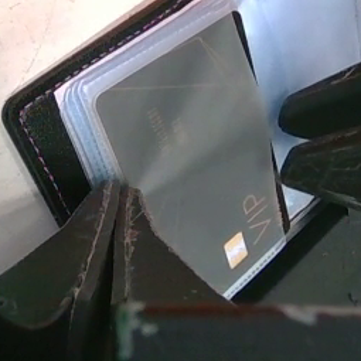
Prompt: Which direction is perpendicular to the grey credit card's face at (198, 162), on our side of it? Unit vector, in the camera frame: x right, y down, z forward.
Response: x=0.71, y=0.24, z=-0.66

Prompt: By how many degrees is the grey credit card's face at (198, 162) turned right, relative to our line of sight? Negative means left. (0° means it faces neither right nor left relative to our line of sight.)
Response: 48

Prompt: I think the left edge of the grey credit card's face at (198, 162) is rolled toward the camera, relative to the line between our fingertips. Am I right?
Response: yes

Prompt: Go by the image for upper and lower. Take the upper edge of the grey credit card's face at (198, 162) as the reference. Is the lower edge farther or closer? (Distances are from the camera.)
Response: farther

